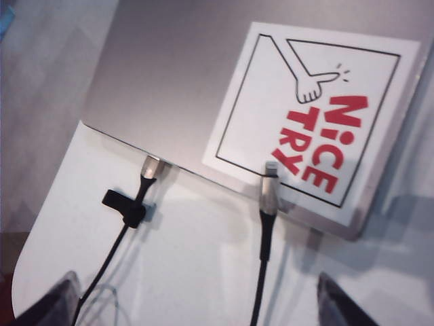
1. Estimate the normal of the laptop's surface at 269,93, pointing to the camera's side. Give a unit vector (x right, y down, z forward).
(-0.51, -0.15, -0.85)
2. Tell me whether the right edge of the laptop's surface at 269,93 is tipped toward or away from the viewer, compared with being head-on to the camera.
Toward.
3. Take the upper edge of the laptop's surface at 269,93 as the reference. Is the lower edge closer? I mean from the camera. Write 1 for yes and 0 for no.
1
